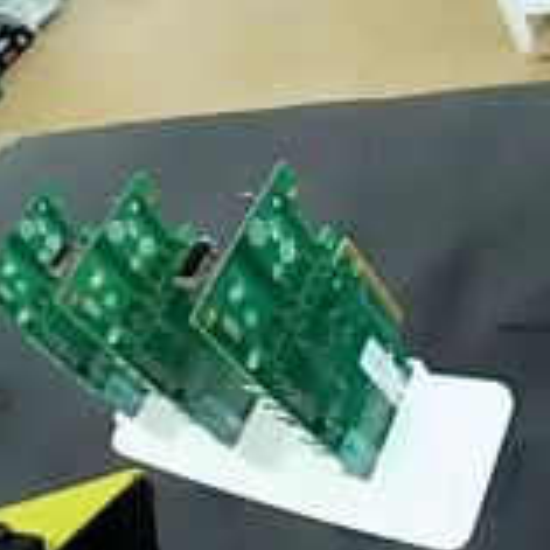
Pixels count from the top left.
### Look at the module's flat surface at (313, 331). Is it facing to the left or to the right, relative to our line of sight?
To the right.

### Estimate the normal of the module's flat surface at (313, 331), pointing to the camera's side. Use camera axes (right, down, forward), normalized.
[0.75, 0.06, -0.66]

